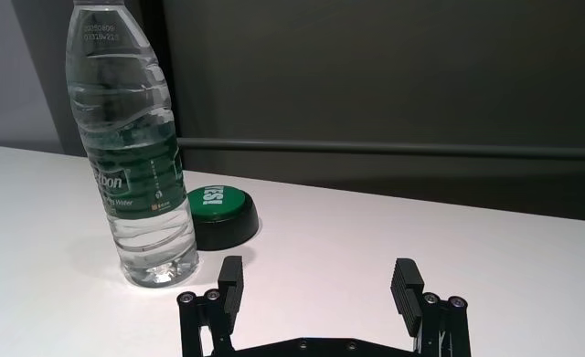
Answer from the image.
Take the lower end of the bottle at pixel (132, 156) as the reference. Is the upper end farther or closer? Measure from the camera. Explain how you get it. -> Ends: upper (96, 0); lower (163, 285)
Axis, lower to upper (right, down, forward): x=-0.02, y=-0.93, z=-0.37
Result: Closer
